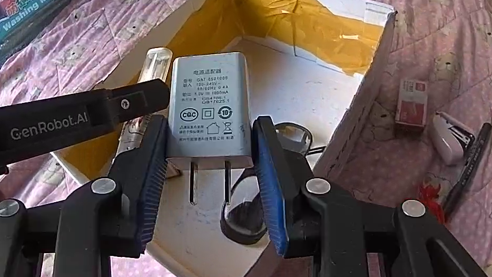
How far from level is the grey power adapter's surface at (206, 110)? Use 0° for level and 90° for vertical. 14°
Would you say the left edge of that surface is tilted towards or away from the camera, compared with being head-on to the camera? away
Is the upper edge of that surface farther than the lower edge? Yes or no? yes
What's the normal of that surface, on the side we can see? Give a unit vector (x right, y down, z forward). [-0.09, -0.31, -0.95]
